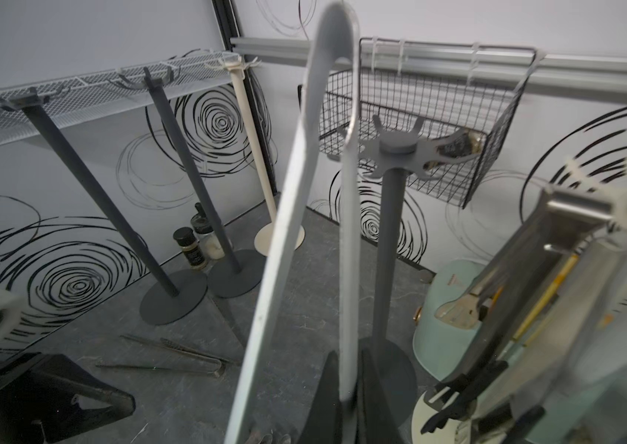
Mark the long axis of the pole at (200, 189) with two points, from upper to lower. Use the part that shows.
(153, 85) and (238, 273)
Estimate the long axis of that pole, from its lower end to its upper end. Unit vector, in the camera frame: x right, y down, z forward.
x=-0.12, y=-0.76, z=-0.64
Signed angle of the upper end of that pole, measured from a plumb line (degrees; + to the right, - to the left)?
1
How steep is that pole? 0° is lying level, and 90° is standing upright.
89°
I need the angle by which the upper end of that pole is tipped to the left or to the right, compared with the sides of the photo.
24° left
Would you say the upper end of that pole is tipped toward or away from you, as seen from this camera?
Toward
